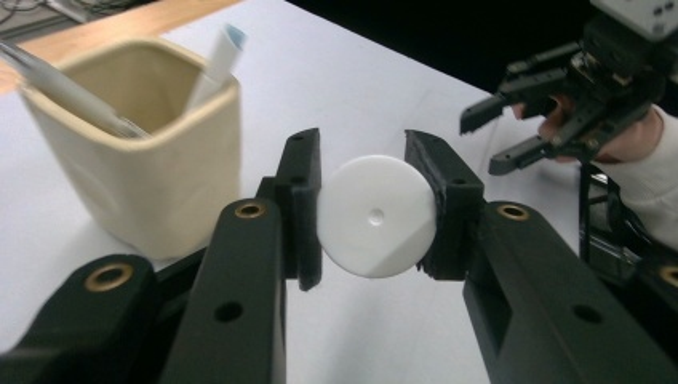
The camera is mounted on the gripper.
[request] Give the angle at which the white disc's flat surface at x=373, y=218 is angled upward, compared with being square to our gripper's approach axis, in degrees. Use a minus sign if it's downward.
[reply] 19
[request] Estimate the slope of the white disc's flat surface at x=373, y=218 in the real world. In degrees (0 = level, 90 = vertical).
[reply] 41°
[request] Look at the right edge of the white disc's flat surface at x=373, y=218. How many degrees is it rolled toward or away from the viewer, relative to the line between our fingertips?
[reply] 1° toward the viewer
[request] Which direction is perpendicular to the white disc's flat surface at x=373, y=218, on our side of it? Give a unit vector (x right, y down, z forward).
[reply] x=-0.02, y=-0.03, z=-1.00
